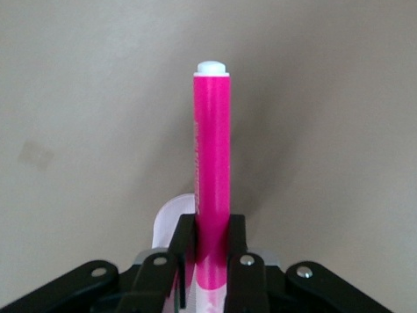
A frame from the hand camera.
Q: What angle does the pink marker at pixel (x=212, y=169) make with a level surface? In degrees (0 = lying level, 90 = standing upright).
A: 3 degrees
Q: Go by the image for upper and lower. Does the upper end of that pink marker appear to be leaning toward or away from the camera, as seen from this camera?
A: toward
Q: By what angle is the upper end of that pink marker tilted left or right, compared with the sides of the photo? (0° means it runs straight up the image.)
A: 0 degrees
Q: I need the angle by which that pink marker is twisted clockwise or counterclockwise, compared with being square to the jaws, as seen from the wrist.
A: clockwise by 2 degrees
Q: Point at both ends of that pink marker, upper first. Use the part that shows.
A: (x=213, y=61) and (x=212, y=289)
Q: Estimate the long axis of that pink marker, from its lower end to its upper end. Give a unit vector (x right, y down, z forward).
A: (0.00, -0.94, -0.33)
